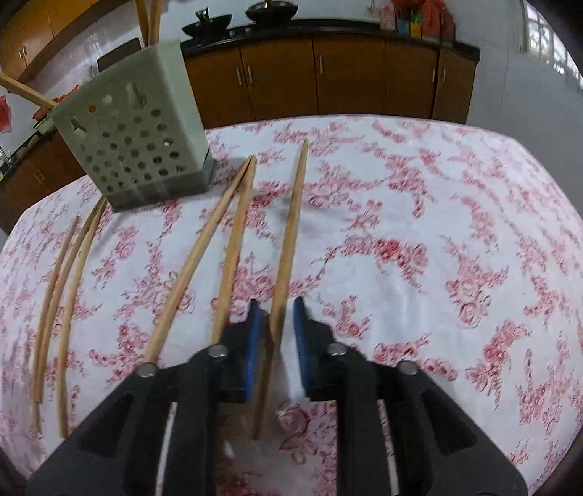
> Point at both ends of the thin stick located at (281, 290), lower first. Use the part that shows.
(254, 439) and (305, 139)
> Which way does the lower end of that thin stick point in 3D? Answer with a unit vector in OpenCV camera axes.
[-0.12, 0.80, -0.59]
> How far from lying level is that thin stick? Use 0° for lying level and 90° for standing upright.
0°
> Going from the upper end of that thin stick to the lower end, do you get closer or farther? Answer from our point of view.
Closer
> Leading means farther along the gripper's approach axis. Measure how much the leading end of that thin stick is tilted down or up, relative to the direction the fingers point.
39° up
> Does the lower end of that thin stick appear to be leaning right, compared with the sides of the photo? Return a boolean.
False
